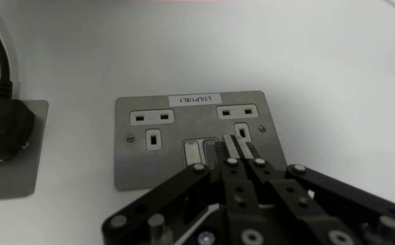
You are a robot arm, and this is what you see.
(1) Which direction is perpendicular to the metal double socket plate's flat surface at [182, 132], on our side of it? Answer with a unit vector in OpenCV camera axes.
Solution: [0.13, -0.45, -0.88]
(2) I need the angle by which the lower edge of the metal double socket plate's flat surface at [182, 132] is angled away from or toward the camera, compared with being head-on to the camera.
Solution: 24° toward the camera
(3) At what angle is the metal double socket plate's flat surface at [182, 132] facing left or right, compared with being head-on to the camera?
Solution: 4° right
